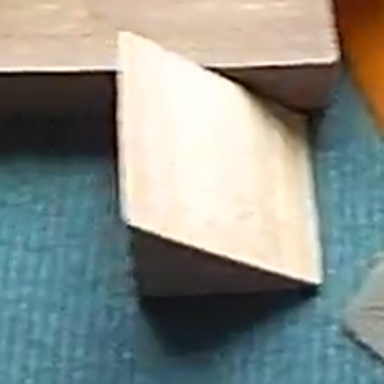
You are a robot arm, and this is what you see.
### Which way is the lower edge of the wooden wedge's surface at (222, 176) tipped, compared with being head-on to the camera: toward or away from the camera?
Toward the camera

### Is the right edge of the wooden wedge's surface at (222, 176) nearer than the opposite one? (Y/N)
N

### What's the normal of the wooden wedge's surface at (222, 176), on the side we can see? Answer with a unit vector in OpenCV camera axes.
[0.71, -0.32, -0.63]

